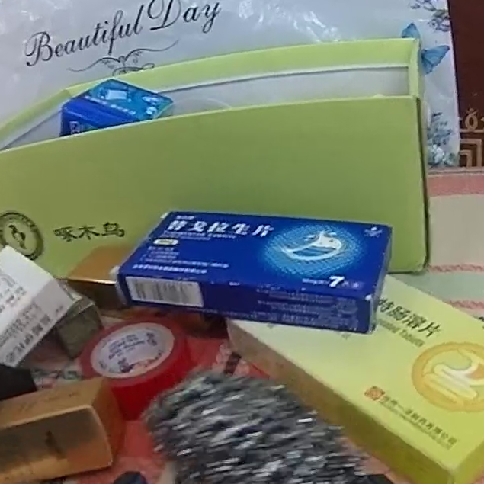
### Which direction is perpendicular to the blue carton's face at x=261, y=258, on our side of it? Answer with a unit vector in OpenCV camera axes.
(-0.13, -0.85, -0.50)

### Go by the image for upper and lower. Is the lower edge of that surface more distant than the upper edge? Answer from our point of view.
No

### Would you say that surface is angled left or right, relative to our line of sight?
Left

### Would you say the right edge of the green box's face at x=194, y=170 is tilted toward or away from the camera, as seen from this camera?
Toward the camera

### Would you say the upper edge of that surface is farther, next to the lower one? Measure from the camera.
No

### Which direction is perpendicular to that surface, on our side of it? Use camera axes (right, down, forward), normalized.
(-0.27, 0.51, -0.82)

